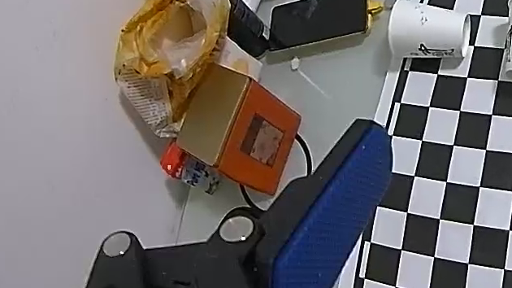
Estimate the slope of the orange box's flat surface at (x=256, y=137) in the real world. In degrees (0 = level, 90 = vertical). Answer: 89 degrees
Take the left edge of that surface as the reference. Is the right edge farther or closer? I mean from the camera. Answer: Farther
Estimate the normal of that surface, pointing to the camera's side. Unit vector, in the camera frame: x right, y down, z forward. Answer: (0.70, 0.29, -0.65)
